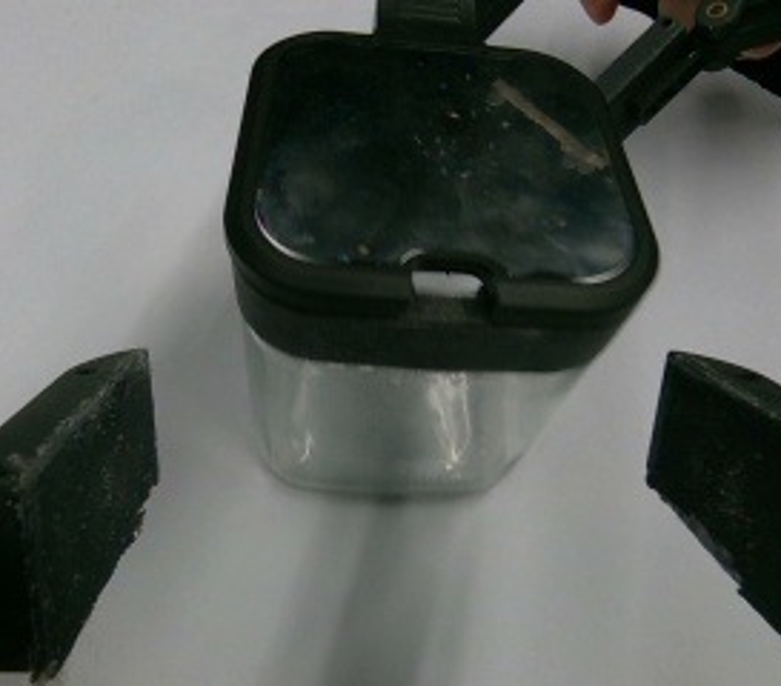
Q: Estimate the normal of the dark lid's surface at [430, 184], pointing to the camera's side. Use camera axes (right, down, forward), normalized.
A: x=0.14, y=-0.53, z=-0.84
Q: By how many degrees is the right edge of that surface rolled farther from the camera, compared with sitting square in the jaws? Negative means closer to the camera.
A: 4
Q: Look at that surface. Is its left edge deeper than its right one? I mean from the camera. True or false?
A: False.
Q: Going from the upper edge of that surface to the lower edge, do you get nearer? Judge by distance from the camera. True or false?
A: True.
